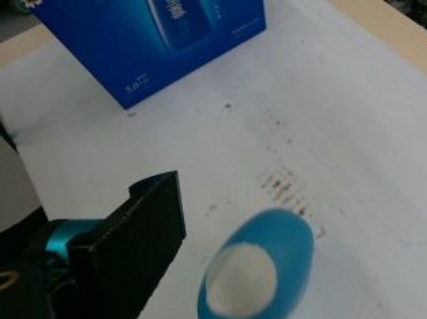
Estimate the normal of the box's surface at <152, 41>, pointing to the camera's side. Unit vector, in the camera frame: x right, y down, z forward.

x=0.50, y=0.71, z=-0.50

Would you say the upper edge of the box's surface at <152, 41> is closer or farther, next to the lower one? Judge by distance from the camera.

closer

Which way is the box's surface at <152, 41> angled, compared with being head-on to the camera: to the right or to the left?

to the right

